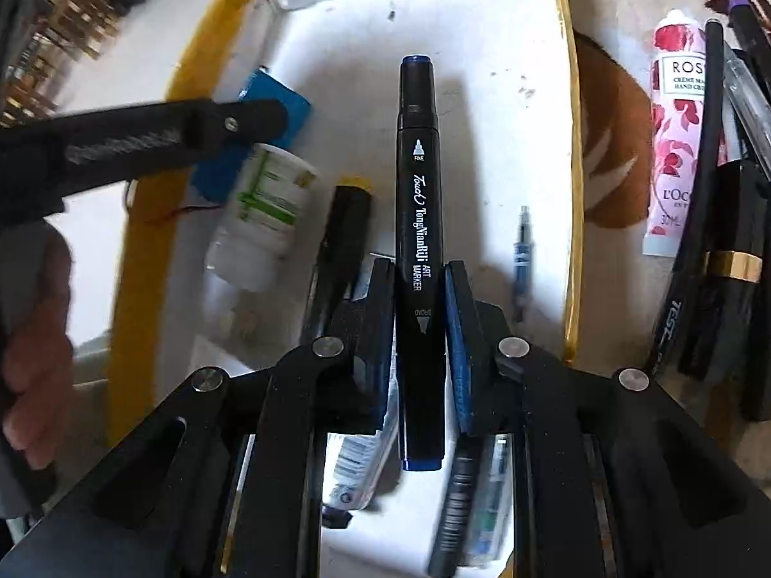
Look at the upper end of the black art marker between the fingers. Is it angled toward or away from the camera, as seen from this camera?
Away.
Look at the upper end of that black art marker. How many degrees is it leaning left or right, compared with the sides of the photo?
1° left.
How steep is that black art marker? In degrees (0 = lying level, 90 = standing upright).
3°.
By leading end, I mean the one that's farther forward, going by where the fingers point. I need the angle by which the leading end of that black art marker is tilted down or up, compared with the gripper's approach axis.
50° up.
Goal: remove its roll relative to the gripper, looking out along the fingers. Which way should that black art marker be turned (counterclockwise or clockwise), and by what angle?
Turn it 1° clockwise.
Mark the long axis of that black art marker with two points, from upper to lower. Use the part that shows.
(418, 55) and (422, 471)
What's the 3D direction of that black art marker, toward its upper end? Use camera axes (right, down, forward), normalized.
x=0.02, y=-0.99, z=0.17
